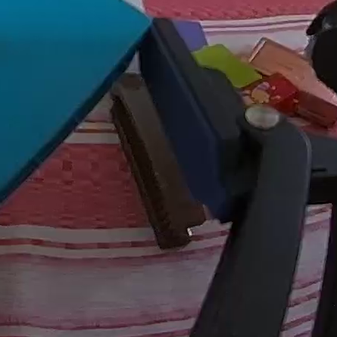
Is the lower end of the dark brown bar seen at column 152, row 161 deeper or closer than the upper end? Closer
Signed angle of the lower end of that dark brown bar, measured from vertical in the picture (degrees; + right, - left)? 20
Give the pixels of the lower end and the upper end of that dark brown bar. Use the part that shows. column 183, row 246 and column 119, row 75
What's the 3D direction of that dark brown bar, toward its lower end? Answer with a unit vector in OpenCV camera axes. (0.34, 0.81, -0.47)
